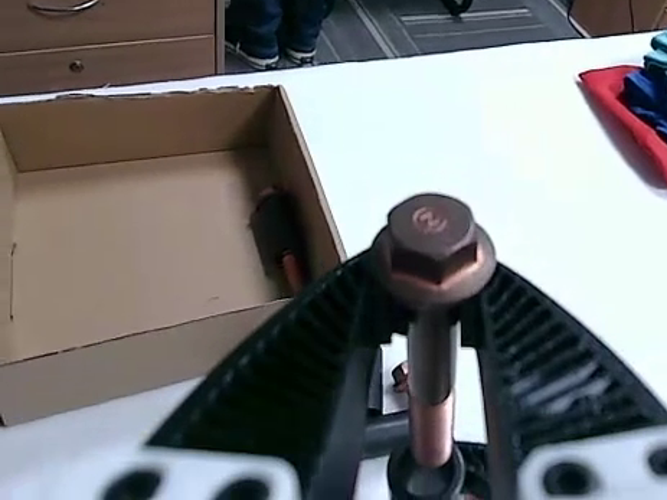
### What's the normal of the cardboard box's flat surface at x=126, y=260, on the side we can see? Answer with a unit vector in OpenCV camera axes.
[0.10, -0.60, -0.79]

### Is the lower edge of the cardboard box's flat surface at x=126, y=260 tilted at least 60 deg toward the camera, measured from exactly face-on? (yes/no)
no

